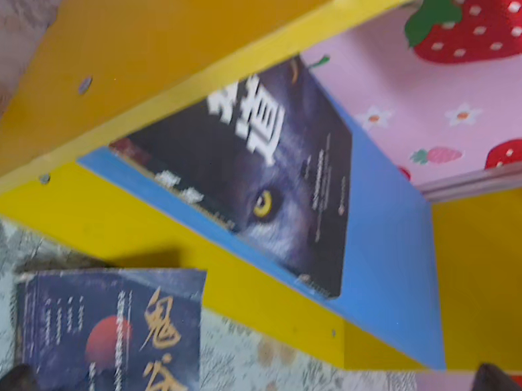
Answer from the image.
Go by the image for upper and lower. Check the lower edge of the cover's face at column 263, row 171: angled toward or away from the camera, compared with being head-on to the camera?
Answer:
Toward.
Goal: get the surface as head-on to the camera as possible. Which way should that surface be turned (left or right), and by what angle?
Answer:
Turn it left by 52°.
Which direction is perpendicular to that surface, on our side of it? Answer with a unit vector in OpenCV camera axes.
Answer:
x=0.77, y=-0.13, z=-0.62
